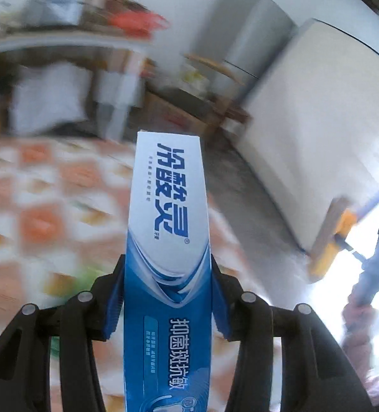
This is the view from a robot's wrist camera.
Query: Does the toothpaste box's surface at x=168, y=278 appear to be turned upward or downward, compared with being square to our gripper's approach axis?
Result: upward
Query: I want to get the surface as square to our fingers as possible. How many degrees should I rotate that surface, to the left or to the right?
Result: turn it to the left by 7 degrees
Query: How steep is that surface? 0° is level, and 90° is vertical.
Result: 17 degrees
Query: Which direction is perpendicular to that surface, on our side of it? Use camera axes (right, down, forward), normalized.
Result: [0.22, -0.48, -0.85]
